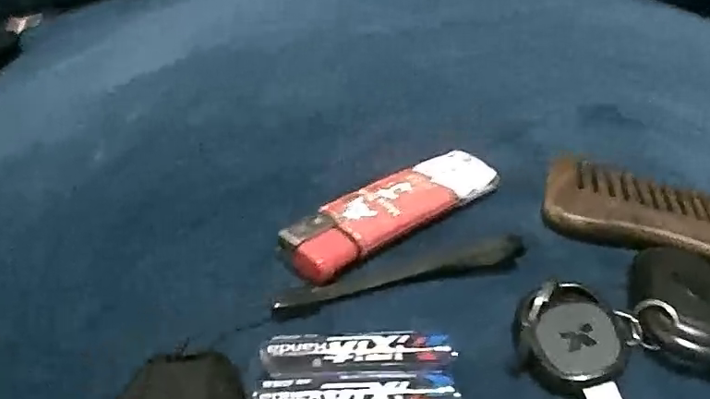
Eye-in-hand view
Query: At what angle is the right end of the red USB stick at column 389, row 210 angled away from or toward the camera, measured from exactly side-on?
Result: 35 degrees away
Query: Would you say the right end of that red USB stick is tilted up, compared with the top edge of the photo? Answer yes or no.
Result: Yes
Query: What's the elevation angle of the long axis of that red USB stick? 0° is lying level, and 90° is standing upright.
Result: 1 degree
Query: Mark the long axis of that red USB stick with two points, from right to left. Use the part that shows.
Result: column 491, row 162 and column 291, row 265
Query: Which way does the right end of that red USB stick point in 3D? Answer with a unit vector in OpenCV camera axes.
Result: [0.75, -0.39, 0.52]
